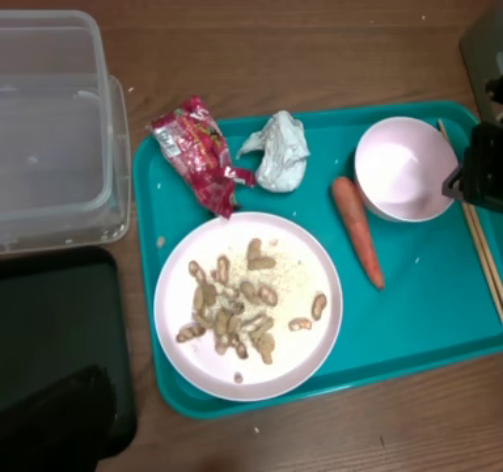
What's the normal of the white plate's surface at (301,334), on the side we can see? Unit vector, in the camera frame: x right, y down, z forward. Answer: [0.03, -0.18, -0.98]
